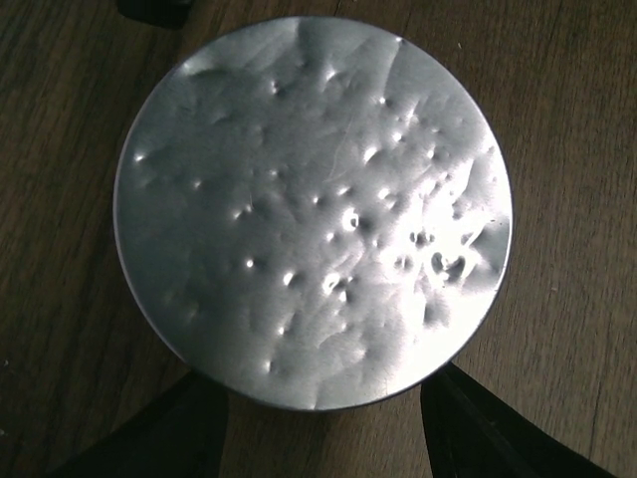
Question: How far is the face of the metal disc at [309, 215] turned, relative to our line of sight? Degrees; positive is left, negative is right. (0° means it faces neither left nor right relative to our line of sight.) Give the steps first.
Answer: Normal (right, down, forward): (0.05, -0.12, -0.99)
Result: -2

